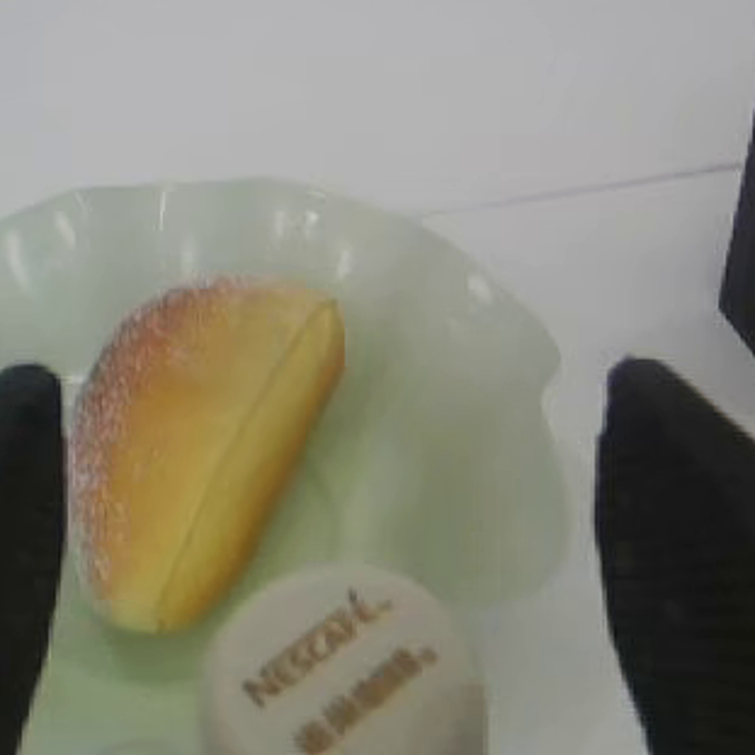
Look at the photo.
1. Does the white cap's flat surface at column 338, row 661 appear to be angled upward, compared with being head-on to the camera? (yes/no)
yes
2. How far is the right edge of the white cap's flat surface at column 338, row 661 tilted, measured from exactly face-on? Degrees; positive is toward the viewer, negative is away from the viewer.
-2
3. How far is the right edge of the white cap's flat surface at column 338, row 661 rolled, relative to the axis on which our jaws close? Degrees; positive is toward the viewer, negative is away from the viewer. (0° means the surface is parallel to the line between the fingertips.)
0
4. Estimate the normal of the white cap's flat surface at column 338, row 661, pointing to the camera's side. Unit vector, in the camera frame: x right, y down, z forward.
x=0.05, y=-0.68, z=-0.73
